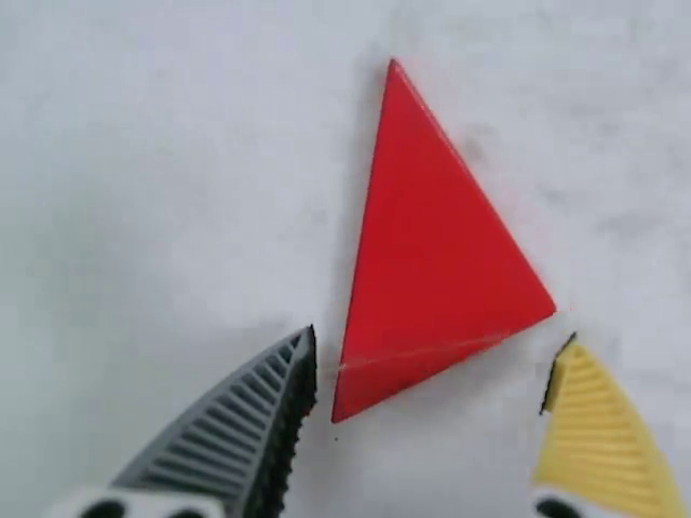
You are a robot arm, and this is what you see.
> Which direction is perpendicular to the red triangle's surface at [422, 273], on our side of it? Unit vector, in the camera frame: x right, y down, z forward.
[-0.06, 0.24, -0.97]
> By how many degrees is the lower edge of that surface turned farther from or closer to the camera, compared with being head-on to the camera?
16 degrees farther from the camera
